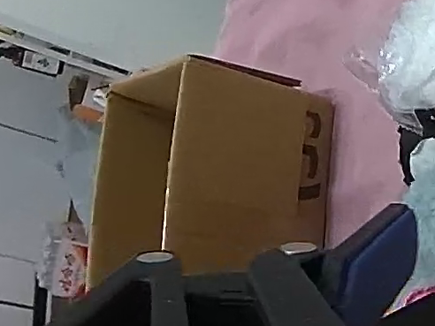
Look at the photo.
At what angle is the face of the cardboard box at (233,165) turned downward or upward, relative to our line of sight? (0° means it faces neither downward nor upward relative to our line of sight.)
3 deg up.
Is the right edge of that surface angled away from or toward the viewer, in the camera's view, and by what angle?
22 deg away.
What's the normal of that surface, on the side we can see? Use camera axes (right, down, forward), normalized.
(0.35, -0.04, -0.93)
